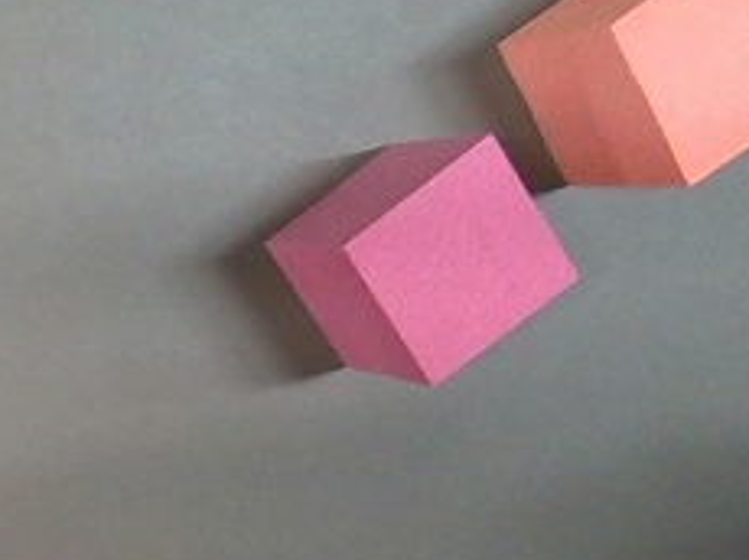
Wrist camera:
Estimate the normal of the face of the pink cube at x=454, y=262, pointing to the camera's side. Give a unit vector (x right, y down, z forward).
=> [0.47, 0.07, -0.88]
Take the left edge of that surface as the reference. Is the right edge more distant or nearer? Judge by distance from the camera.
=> more distant
